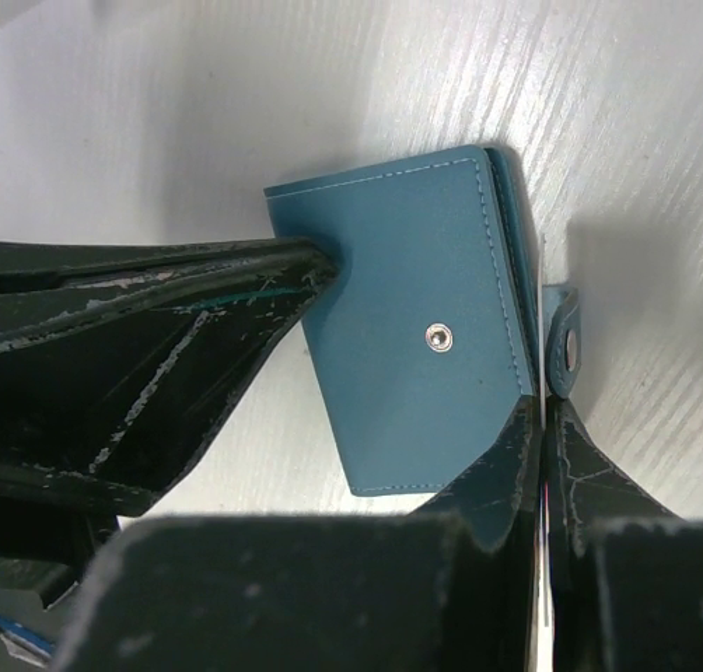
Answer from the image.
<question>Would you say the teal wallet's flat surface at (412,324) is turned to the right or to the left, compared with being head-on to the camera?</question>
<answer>to the left</answer>
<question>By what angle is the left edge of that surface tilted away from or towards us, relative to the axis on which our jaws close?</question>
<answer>15° away from us</answer>
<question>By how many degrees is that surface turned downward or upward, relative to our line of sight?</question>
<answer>19° downward</answer>
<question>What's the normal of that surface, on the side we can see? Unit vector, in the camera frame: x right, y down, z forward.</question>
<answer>x=-0.54, y=0.30, z=-0.79</answer>
